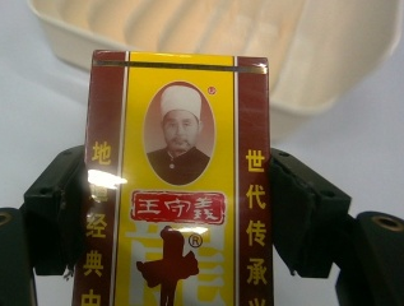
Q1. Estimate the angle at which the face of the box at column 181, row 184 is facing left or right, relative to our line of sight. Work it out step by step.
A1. Normal (right, down, forward): [0.22, -0.18, -0.96]
Result: 8 deg right.

